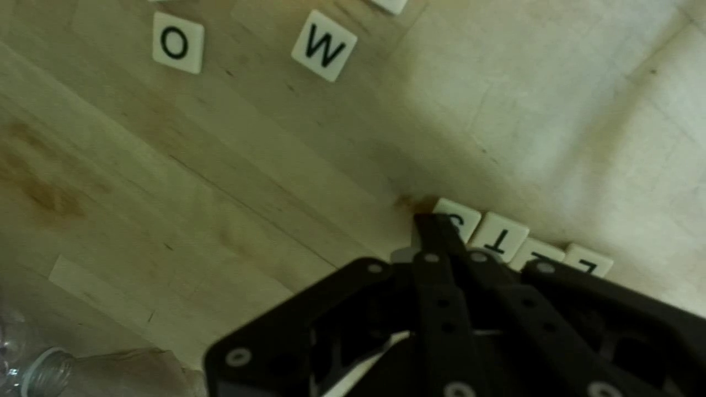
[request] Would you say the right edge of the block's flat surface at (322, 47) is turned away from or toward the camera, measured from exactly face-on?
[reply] toward
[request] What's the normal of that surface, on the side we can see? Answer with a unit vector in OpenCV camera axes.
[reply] (-0.15, 0.44, -0.89)
